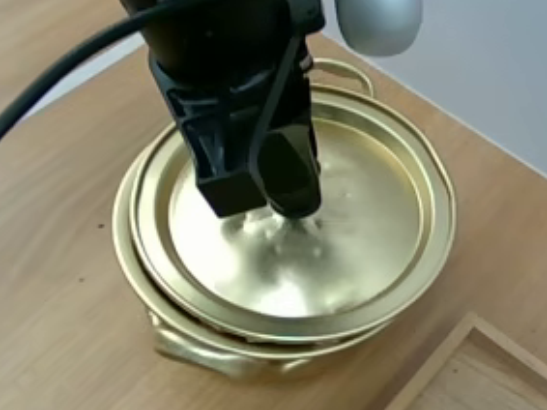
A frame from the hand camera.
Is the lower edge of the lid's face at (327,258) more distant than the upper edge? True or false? False
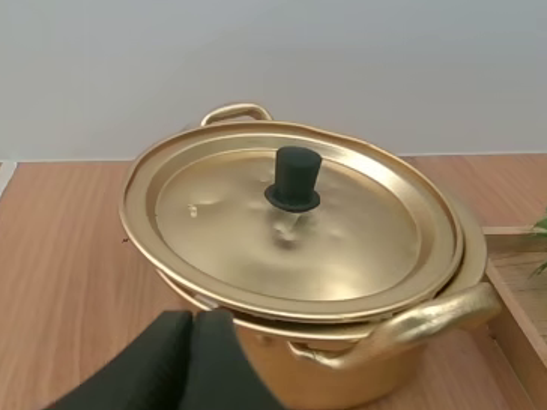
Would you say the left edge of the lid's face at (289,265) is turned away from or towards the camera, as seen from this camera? Towards the camera
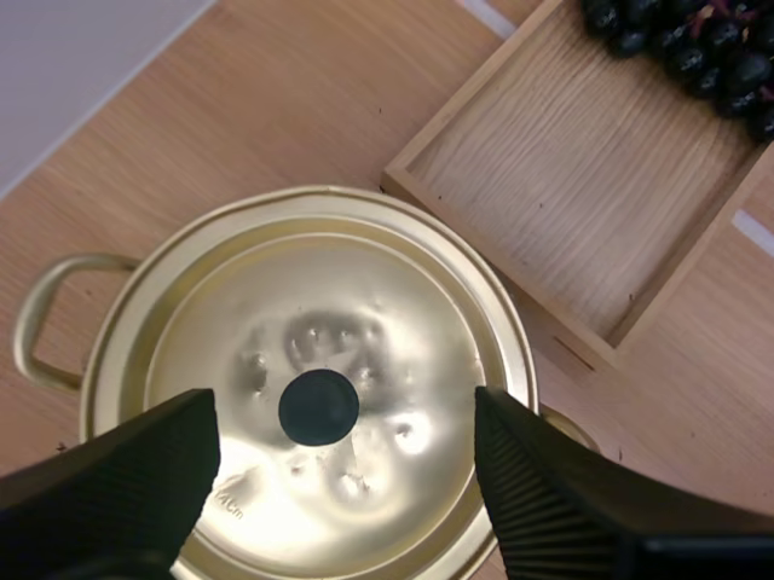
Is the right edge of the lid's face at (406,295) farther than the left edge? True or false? True
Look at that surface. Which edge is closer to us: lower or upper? The lower edge
